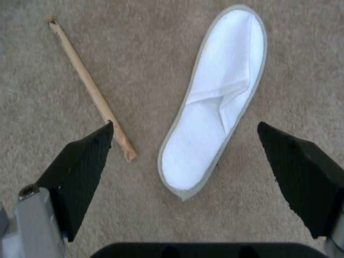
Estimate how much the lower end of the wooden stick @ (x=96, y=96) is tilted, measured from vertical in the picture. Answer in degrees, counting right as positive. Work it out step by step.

Ends: lower (x=133, y=158); upper (x=49, y=17)
Result: 31

